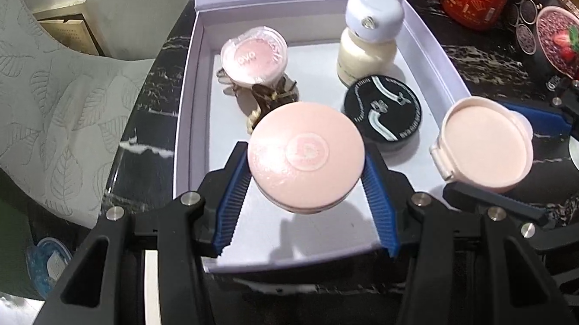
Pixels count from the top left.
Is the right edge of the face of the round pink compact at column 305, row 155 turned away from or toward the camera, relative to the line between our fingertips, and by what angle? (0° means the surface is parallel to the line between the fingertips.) Away from the camera by 2 degrees
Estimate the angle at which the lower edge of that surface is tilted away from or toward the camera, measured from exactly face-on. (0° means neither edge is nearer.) Toward the camera by 19 degrees
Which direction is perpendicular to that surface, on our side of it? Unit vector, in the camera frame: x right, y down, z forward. [-0.01, -0.29, -0.96]
